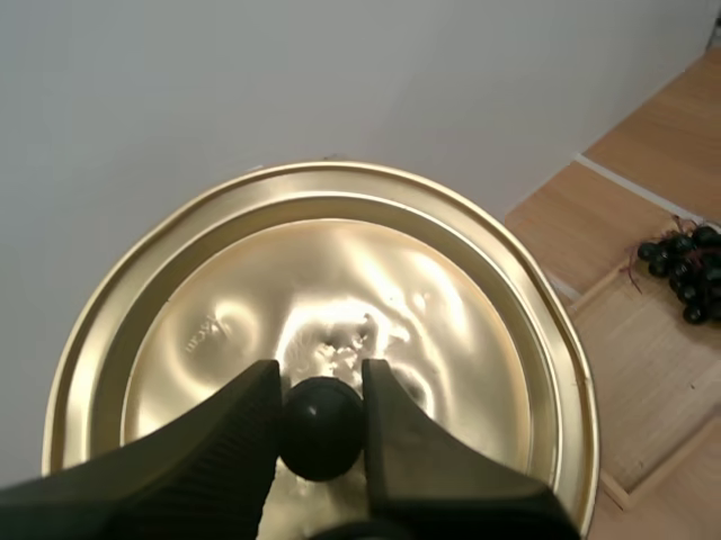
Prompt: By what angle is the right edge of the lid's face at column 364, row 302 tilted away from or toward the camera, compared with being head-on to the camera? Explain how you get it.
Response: Normal (right, down, forward): (-0.03, -0.20, -0.98)
Result: Toward the camera by 1 degree.

